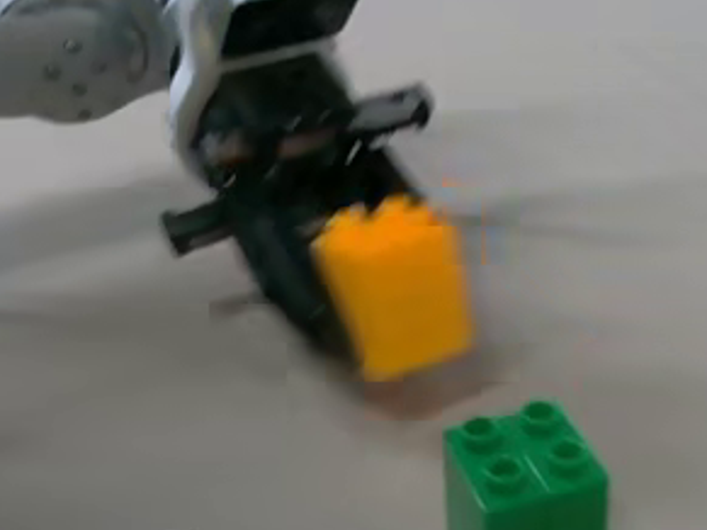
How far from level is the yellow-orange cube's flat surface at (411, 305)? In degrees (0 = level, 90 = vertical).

81 deg

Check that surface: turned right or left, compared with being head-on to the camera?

right

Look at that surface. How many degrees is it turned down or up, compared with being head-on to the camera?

22 deg down

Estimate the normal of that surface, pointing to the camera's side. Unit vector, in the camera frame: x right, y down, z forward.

x=0.25, y=0.32, z=-0.91

